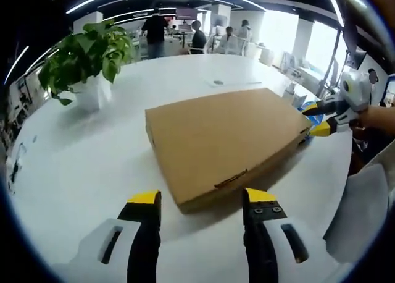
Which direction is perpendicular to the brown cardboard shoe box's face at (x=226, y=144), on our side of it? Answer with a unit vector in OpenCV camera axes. x=0.03, y=-0.65, z=-0.76
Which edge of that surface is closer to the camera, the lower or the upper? lower
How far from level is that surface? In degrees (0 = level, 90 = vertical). 0 degrees
